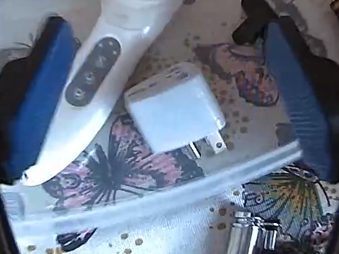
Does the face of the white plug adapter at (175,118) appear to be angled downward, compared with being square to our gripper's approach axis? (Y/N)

N

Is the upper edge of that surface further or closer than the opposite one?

Closer.

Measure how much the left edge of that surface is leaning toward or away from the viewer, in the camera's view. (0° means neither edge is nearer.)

Away by 2 deg.

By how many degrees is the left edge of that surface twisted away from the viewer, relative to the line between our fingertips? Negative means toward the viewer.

3

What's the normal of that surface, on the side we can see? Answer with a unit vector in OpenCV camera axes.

x=-0.05, y=0.43, z=-0.90

